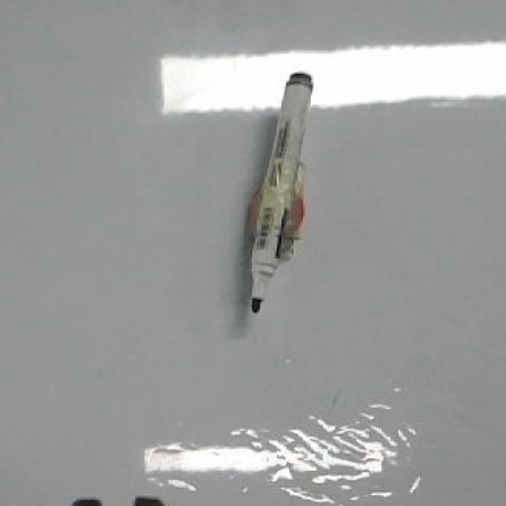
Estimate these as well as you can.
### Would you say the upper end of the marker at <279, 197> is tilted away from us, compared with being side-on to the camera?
yes

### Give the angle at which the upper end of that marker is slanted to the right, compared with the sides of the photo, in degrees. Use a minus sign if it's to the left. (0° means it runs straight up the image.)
10

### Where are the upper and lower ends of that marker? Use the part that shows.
<301, 72> and <259, 313>

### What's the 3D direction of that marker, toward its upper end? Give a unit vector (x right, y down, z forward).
[0.15, -0.94, 0.31]

